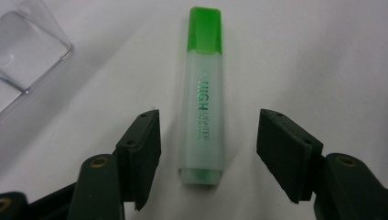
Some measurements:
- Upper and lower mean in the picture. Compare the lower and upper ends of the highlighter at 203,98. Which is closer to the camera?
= the lower end
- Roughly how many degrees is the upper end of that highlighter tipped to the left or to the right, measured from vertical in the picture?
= 1° to the right
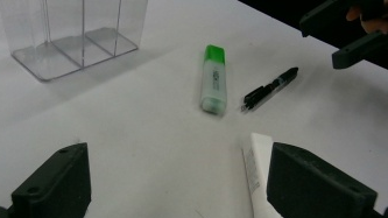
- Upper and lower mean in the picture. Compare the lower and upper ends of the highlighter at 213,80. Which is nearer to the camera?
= the lower end
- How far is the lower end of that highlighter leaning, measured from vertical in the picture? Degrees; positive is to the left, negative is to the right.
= -1
